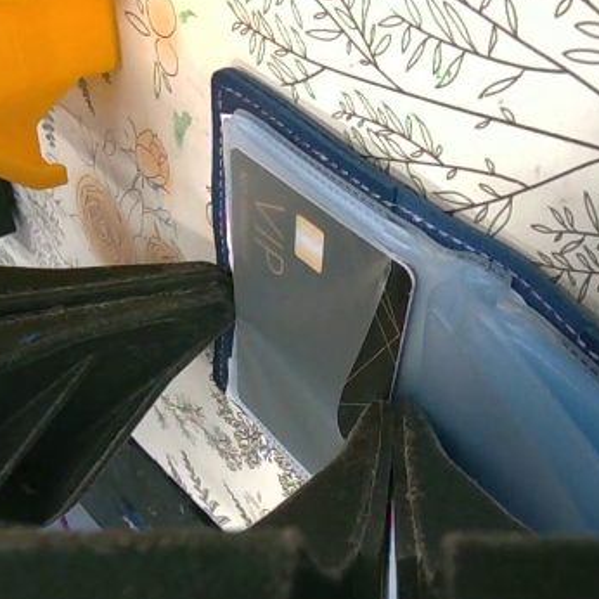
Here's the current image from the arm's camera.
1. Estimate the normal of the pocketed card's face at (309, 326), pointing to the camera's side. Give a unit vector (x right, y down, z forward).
[-0.78, 0.37, -0.50]
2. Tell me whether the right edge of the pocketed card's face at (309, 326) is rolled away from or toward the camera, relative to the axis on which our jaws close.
toward
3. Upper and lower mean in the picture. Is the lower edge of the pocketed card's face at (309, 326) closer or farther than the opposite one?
farther
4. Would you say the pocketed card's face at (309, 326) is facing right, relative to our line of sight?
nope
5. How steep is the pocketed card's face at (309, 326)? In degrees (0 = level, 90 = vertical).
2 degrees
